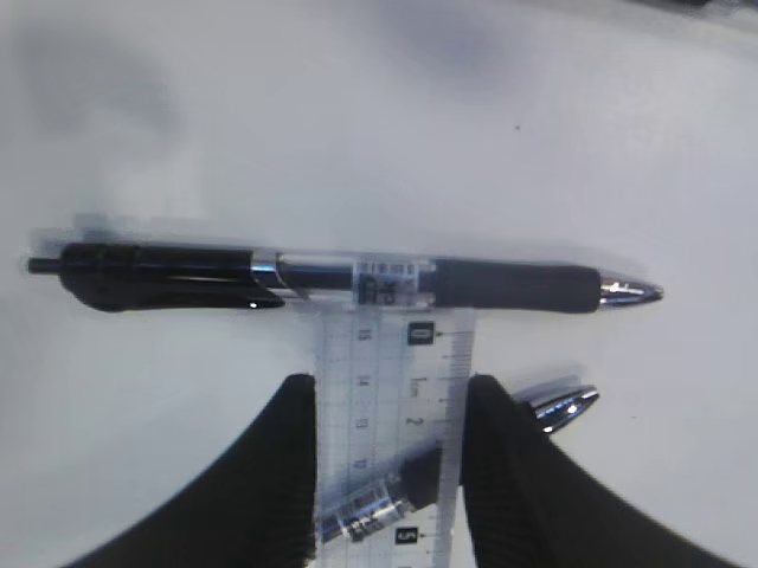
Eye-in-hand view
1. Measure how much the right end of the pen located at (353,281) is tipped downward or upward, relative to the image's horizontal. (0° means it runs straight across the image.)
Down by 2 degrees
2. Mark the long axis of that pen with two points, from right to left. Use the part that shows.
(662,290) and (27,272)
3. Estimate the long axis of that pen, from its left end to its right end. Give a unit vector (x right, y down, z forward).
x=1.00, y=0.03, z=0.01
